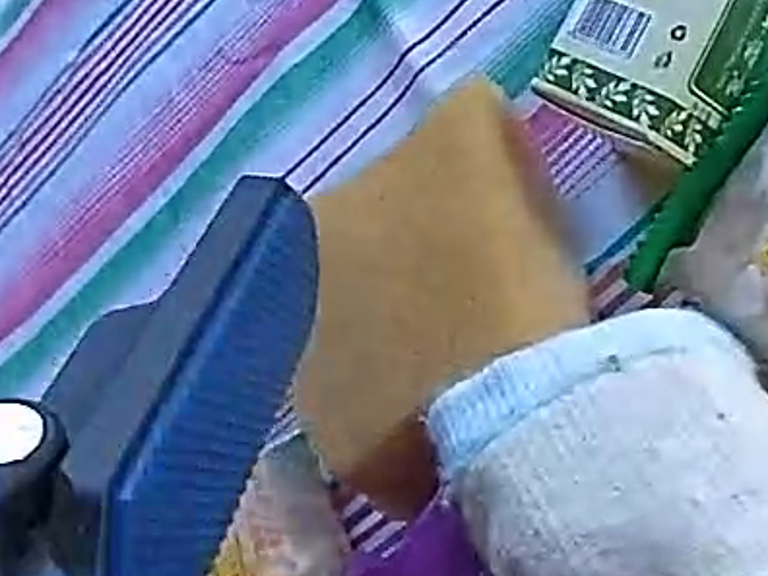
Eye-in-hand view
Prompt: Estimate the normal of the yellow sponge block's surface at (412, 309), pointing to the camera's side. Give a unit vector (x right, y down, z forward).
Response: (-0.63, -0.26, -0.73)

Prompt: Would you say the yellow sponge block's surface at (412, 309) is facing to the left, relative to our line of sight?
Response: Yes

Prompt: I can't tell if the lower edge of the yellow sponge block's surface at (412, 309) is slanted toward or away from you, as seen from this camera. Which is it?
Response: Toward

